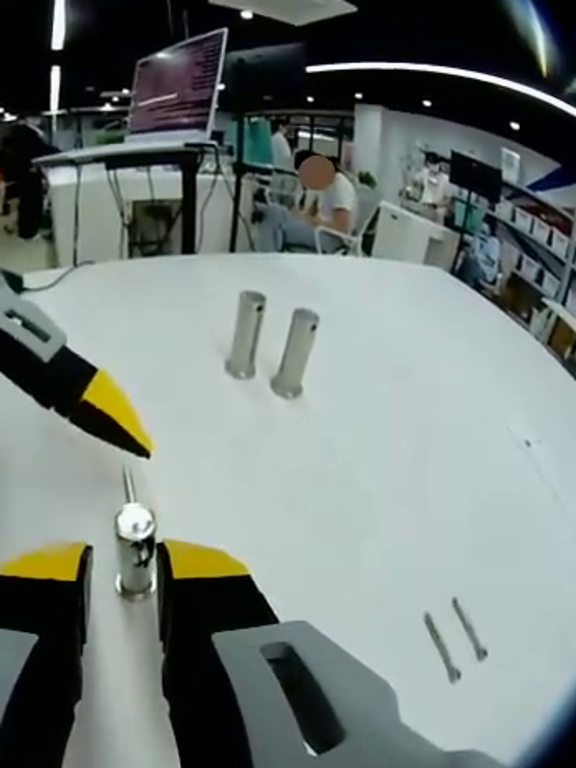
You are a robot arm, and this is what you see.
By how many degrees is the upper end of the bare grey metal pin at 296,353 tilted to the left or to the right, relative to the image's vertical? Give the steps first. Ends: upper 308,309; lower 283,397
Result: Right by 16 degrees
